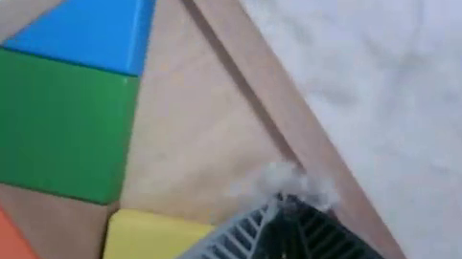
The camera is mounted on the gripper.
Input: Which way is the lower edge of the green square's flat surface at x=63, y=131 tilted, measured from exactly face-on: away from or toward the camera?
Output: away from the camera
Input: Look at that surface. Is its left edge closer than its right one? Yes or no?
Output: no
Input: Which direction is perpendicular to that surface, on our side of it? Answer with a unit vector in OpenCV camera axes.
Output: (-0.17, 0.14, -0.98)
